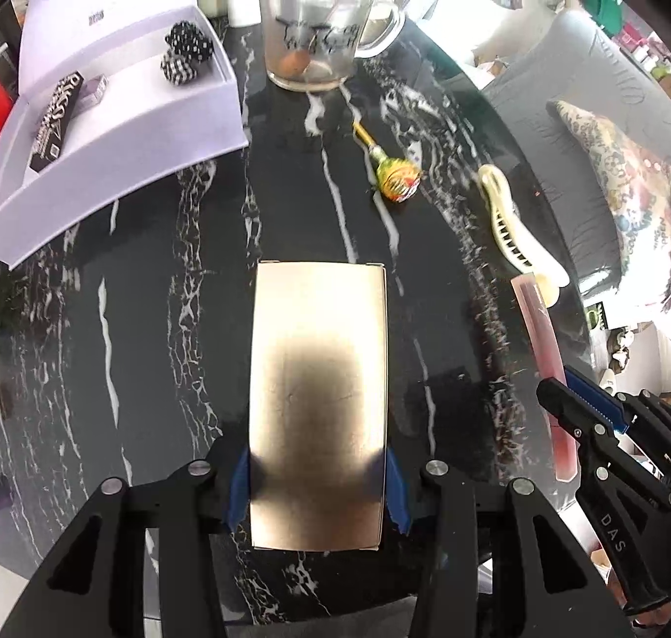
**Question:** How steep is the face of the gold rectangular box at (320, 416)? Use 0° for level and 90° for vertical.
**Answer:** 3°.

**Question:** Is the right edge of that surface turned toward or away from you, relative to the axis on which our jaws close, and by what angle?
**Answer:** Away by 1°.

